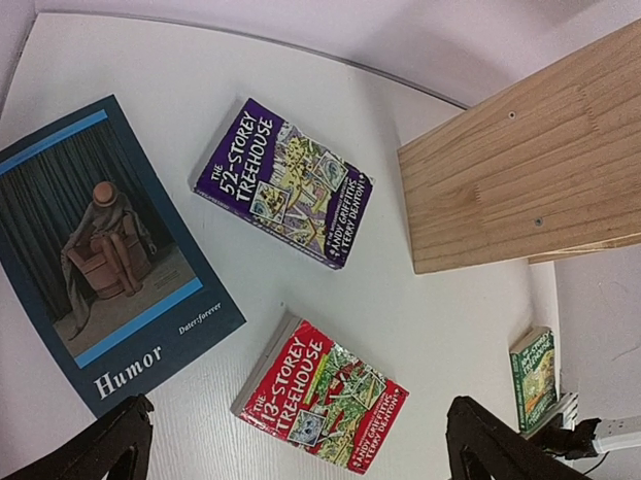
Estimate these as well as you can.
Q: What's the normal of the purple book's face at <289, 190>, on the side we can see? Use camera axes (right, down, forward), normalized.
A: x=0.48, y=-0.16, z=-0.87
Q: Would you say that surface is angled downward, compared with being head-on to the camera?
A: no
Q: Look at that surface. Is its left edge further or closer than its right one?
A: closer
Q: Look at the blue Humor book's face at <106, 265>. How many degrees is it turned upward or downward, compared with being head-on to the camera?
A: 6 degrees up
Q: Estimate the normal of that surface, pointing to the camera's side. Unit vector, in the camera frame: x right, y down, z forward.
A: x=0.49, y=-0.17, z=-0.85
